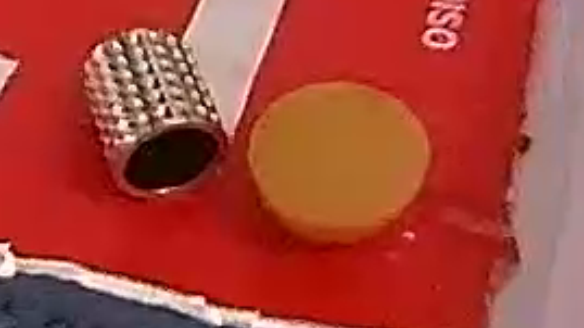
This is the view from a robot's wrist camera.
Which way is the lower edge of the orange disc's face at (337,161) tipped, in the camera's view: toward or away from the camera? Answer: toward
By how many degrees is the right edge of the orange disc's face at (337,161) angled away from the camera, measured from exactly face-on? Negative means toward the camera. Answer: 5
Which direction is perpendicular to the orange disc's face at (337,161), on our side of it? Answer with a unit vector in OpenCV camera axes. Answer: (0.05, -0.56, -0.83)
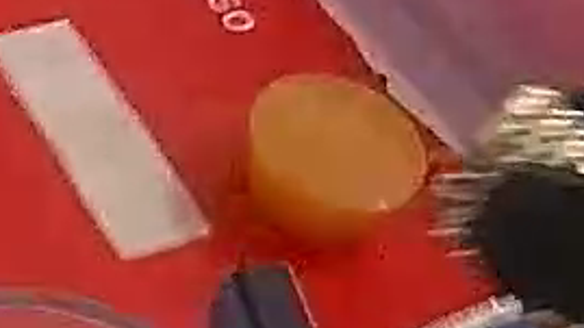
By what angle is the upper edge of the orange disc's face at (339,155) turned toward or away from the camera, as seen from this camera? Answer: away by 44°
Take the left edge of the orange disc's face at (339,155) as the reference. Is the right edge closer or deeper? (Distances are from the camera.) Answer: deeper
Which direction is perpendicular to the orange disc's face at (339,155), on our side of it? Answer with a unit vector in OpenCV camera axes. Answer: (0.34, -0.64, -0.69)
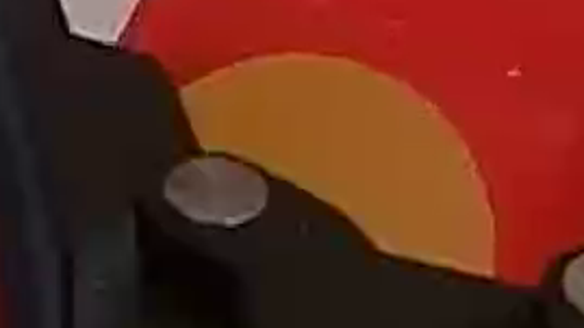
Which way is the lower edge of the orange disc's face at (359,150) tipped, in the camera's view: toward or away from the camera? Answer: toward
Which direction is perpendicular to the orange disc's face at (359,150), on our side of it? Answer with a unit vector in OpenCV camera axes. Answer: (0.22, -0.25, -0.94)
